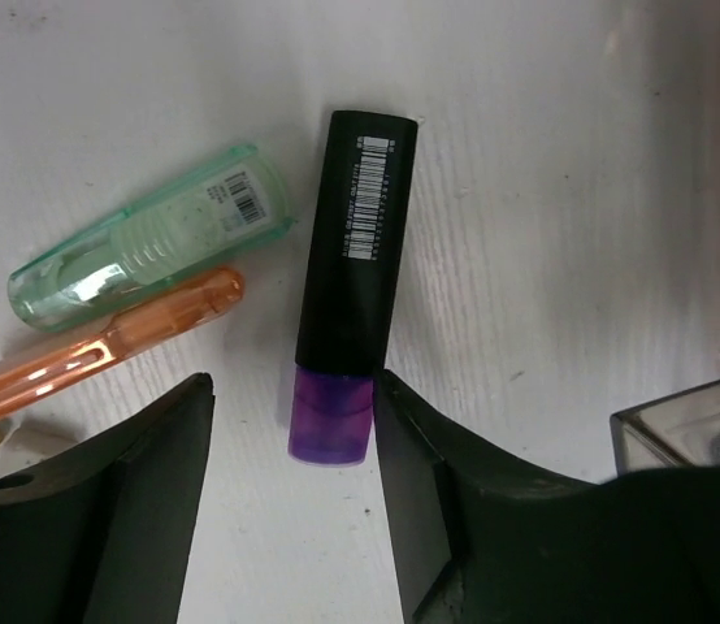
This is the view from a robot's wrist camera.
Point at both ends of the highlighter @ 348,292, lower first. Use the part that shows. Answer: 324,465 and 373,113
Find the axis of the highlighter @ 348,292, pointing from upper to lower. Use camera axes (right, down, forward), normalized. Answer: x=-0.14, y=0.96, z=0.26
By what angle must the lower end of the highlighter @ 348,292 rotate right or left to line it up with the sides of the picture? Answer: Turn it right by 8 degrees.
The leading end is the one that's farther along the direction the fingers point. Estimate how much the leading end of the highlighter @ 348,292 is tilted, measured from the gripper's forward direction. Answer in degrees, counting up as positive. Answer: 56
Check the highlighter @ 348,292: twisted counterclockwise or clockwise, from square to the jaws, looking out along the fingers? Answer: Clockwise.
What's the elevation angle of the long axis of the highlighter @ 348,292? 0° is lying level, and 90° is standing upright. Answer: 4 degrees.
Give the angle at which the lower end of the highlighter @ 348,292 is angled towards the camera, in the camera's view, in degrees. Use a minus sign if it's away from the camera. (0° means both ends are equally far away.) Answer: -14
